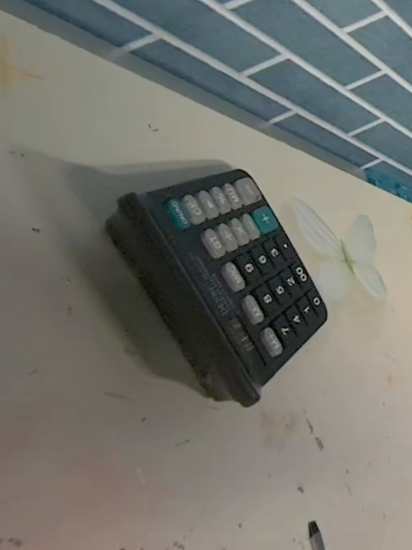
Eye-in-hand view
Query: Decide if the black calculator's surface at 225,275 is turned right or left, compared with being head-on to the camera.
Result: Right
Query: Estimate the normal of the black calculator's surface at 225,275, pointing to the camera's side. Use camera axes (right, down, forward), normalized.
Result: [0.77, -0.40, -0.49]
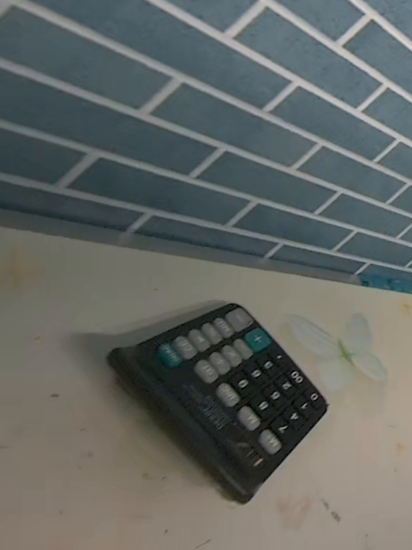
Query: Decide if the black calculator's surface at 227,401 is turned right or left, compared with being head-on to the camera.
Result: Right
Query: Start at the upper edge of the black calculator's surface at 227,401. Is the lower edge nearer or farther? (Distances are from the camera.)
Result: Nearer
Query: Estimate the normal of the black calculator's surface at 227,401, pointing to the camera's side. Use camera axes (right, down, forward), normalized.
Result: [0.61, -0.61, -0.51]
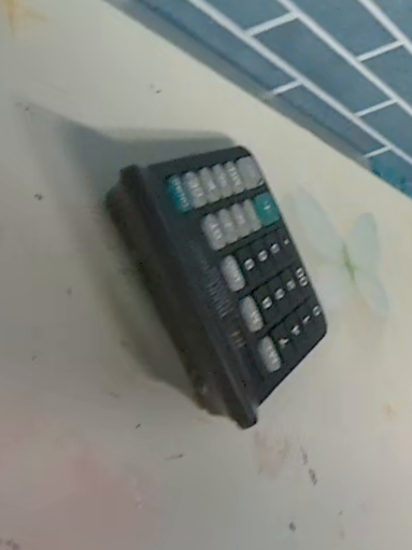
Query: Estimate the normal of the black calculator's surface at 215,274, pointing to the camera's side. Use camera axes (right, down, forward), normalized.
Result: [0.80, -0.33, -0.49]
